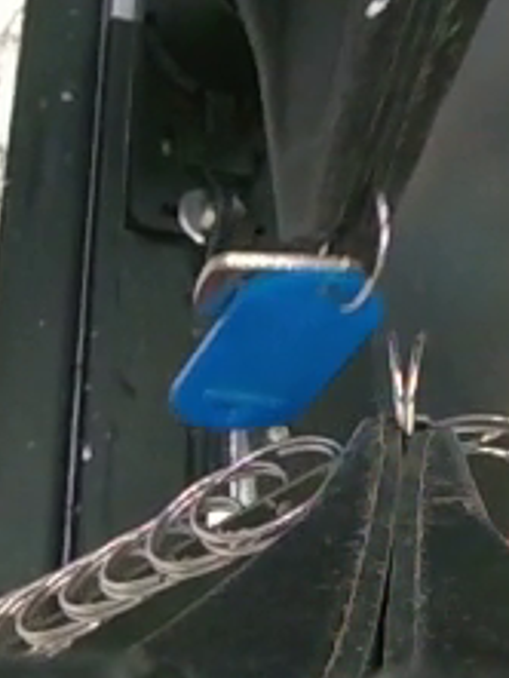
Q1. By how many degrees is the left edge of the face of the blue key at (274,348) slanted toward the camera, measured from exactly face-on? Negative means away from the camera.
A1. -4

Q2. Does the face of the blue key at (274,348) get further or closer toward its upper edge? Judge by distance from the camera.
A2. closer

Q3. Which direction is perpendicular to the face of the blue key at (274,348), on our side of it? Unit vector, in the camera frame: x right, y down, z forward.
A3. [-0.06, 0.74, -0.67]

